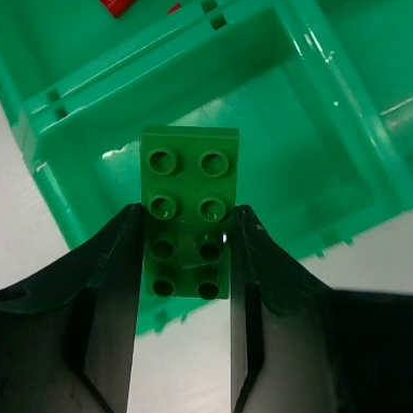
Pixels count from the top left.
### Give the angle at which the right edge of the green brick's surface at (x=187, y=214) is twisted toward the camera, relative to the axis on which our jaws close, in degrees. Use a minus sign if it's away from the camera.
2

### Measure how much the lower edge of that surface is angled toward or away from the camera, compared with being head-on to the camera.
26° away from the camera.

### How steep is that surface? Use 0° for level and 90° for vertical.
19°.

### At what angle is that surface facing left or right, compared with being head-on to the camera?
4° left.

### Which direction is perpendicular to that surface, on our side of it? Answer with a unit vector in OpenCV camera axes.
x=-0.02, y=0.42, z=-0.91

